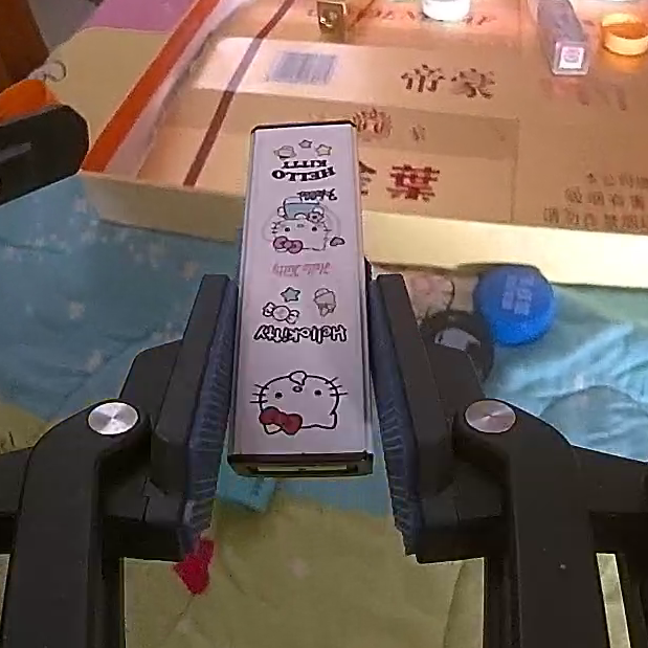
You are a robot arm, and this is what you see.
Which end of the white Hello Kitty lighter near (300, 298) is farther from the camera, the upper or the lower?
upper
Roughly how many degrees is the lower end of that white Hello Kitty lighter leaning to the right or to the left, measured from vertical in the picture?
0°
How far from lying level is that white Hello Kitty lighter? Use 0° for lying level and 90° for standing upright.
5°
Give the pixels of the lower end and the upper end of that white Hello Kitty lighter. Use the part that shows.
(298, 475) and (301, 120)
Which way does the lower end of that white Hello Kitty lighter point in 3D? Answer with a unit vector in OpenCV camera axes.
x=0.01, y=0.89, z=-0.45
